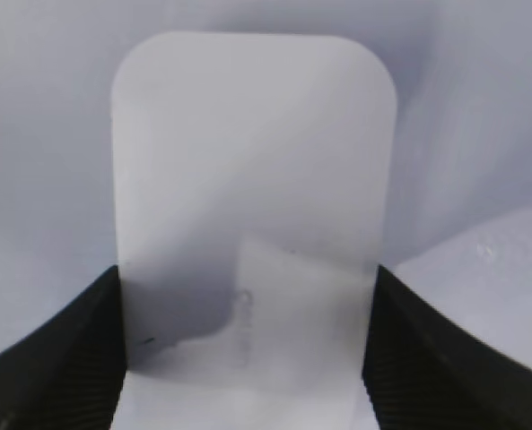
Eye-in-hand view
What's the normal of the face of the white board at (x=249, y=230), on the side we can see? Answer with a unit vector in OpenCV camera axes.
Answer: x=0.03, y=0.31, z=-0.95
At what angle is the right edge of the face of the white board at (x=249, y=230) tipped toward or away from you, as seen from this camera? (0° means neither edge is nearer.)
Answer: 0 degrees.
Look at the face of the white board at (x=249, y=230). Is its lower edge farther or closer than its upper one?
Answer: Farther.
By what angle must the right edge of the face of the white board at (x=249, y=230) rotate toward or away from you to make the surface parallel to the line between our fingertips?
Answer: Turn it away from me by 2 degrees.
